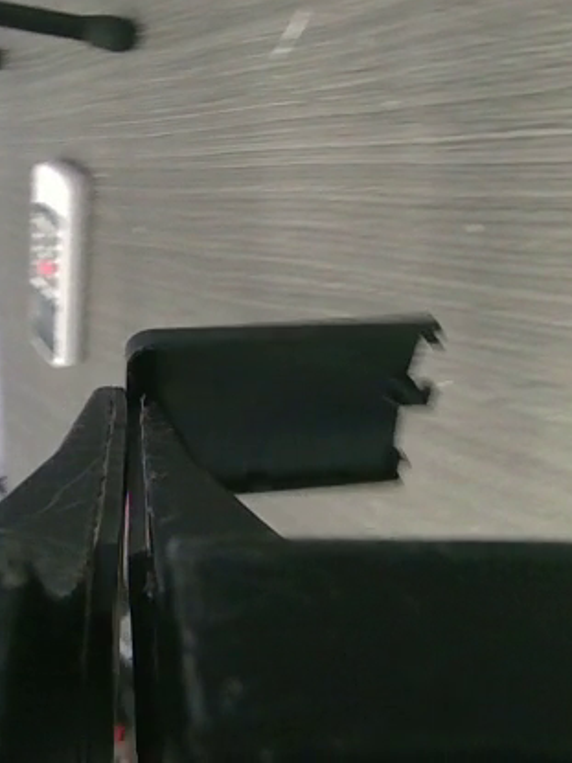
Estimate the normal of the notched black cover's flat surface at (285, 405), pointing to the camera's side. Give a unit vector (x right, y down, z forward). [0.19, 0.50, -0.85]
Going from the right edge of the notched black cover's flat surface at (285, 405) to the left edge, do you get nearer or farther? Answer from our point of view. Nearer
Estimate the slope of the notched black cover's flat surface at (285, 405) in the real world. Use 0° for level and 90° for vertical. 64 degrees
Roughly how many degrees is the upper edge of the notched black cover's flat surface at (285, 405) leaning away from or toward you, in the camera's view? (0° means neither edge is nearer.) Toward by 32 degrees
